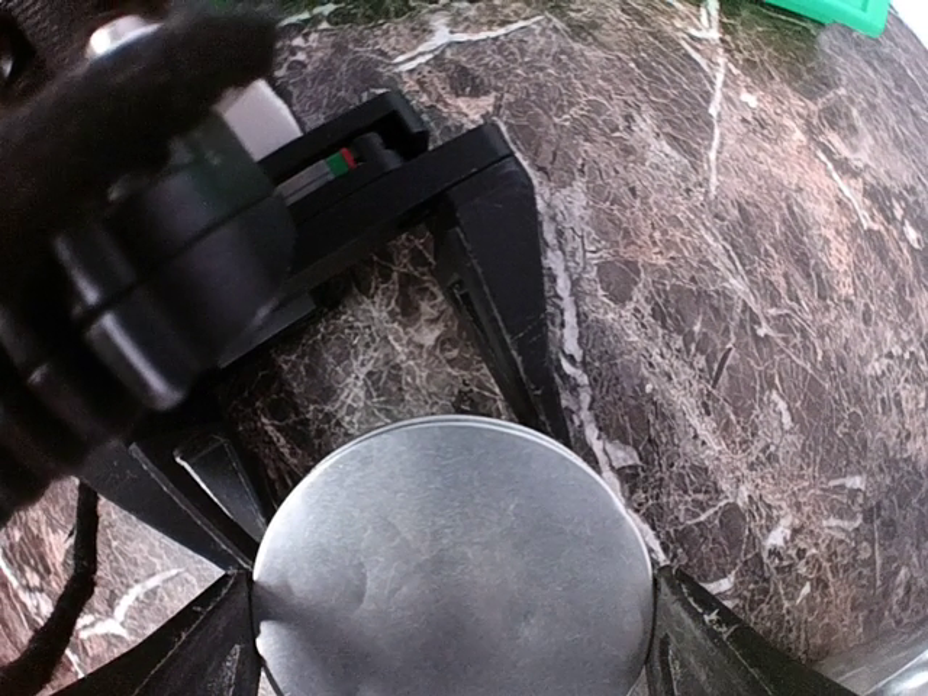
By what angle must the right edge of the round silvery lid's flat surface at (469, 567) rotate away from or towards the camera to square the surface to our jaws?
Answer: Turn it 1 deg towards the camera
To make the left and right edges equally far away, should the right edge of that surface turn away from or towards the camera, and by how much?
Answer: Turn it 2 deg towards the camera
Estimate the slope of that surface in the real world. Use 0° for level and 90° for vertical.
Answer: 2 deg
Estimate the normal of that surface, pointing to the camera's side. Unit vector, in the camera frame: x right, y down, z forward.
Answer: (0.03, -0.19, -0.98)
